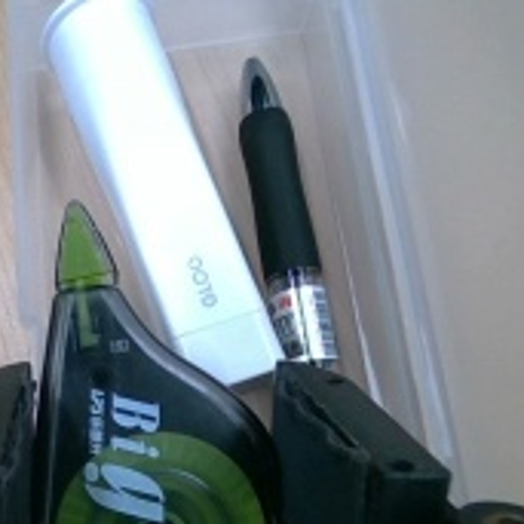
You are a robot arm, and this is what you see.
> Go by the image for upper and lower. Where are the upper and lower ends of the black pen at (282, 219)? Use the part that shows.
(251, 59) and (310, 370)
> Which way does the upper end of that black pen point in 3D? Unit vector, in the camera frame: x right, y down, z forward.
[-0.17, -0.91, 0.38]
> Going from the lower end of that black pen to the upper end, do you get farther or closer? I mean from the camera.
Farther
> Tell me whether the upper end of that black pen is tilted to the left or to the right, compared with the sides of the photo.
Left
